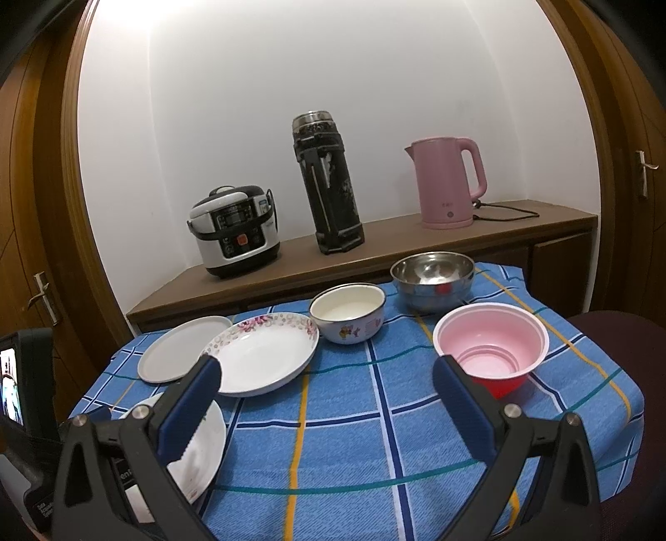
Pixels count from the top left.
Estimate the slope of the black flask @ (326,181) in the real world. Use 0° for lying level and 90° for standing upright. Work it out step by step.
Ends: upper (310,111); lower (340,252)
Axis, lower to upper (right, down, forward): [-0.19, -0.94, -0.29]
Up: [-0.21, -0.92, -0.32]
Result: 88°.
